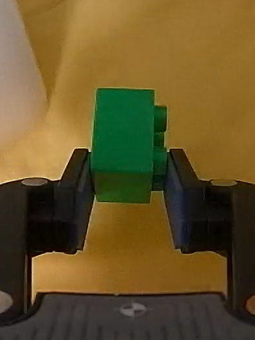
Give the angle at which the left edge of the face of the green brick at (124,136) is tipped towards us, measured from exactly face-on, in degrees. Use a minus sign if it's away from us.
-5
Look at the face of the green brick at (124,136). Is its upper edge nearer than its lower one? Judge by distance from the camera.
No
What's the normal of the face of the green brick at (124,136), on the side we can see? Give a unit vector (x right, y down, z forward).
[-0.07, -0.30, -0.95]
